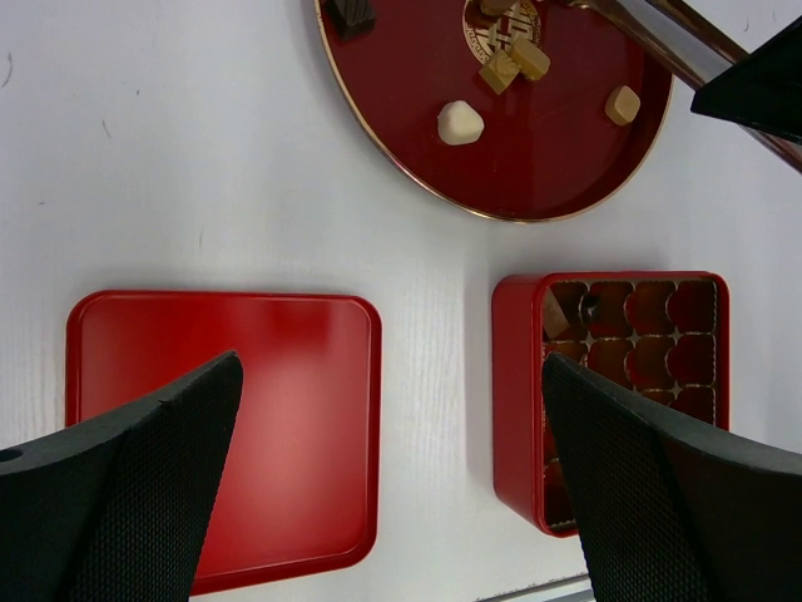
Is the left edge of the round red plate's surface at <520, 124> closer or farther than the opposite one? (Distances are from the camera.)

Closer

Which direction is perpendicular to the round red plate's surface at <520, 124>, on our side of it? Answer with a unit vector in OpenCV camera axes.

[0.34, 0.00, -0.94]

